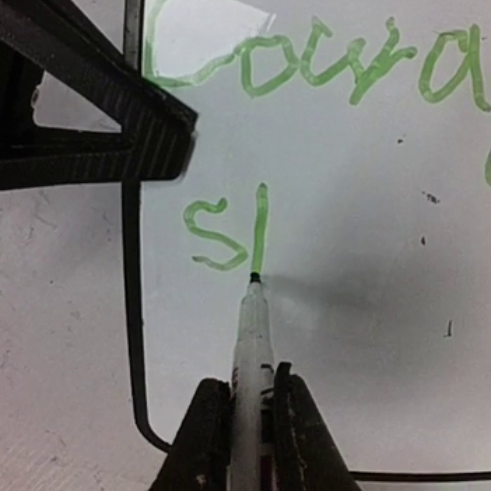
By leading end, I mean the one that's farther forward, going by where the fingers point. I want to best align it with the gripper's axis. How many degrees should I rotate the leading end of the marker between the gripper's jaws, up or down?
turn it up by 16°

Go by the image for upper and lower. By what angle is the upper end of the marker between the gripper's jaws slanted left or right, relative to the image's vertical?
right by 1°

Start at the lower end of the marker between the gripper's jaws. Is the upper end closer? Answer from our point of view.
no

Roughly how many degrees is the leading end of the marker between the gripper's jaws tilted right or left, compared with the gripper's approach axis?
right by 1°

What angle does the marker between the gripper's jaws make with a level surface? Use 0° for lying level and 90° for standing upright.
38°

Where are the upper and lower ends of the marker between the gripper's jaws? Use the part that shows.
(254, 273) and (249, 490)

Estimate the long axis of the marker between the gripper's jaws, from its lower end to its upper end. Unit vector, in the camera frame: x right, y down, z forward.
x=0.02, y=-0.36, z=0.93

